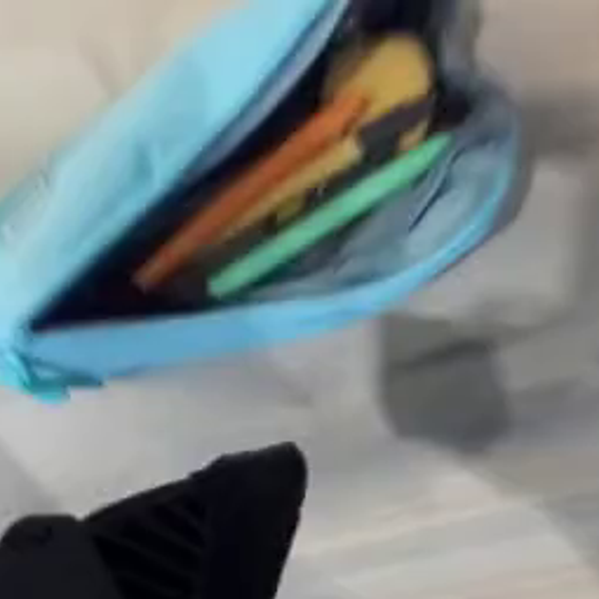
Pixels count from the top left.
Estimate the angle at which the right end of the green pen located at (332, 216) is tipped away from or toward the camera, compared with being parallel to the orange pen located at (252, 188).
away by 3°
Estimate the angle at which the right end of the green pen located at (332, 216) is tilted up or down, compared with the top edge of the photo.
up by 32°
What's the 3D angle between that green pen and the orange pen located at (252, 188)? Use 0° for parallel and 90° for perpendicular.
7°
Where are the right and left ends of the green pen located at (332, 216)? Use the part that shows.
(453, 139) and (209, 294)
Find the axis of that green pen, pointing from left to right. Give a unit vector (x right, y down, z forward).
(0.83, -0.54, -0.17)
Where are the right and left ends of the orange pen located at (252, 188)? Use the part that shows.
(365, 94) and (137, 283)
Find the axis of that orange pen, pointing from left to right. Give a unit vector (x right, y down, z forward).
(0.75, -0.61, -0.24)
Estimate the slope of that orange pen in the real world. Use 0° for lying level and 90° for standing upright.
2°
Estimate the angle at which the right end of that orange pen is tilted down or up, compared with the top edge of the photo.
up by 40°
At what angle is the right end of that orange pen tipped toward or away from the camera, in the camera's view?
toward by 12°
